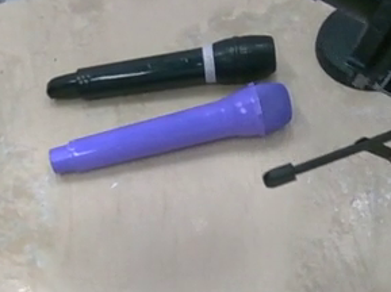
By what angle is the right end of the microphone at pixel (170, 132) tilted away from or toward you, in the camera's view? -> 5 deg toward me
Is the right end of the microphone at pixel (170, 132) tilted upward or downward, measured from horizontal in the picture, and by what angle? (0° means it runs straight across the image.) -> 14 deg upward
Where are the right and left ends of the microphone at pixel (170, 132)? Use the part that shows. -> (291, 102) and (50, 163)
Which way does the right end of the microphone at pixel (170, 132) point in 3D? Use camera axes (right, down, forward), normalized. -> (0.97, -0.24, -0.04)
